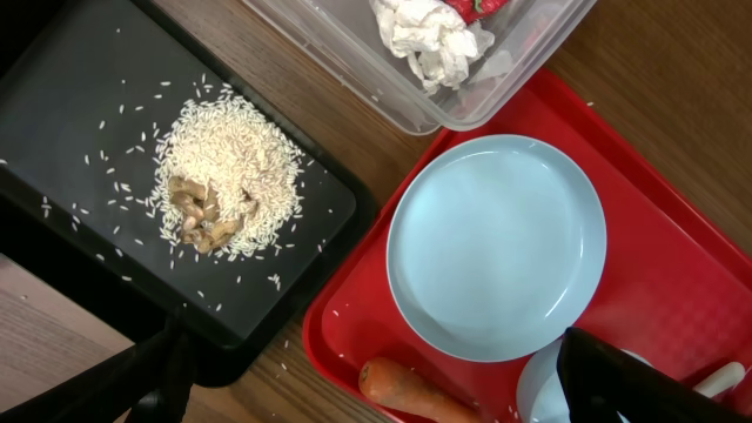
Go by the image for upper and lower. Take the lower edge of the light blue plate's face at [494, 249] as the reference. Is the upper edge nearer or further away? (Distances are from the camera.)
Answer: Nearer.
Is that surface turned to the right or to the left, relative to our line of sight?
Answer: Right.
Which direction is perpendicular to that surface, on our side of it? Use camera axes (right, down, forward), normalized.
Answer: x=0.12, y=0.13, z=-0.98
